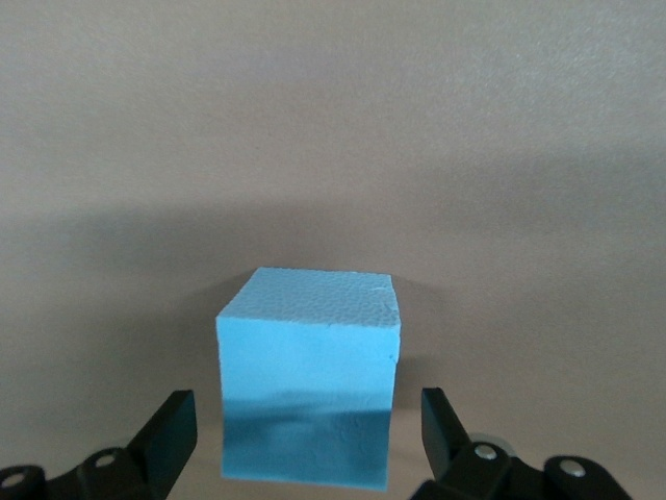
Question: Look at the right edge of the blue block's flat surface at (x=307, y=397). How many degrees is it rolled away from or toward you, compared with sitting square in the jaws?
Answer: Toward by 5°

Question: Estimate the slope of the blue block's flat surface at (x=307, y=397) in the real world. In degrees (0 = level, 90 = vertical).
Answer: 0°

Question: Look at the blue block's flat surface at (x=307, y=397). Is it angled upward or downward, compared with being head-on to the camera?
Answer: Down

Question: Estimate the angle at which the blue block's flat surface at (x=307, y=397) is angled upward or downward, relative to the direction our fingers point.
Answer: Down by 7°

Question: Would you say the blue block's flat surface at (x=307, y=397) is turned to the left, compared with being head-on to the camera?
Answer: Yes

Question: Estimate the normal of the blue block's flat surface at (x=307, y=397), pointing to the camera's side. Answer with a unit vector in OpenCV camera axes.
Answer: [-0.08, 0.22, -0.97]

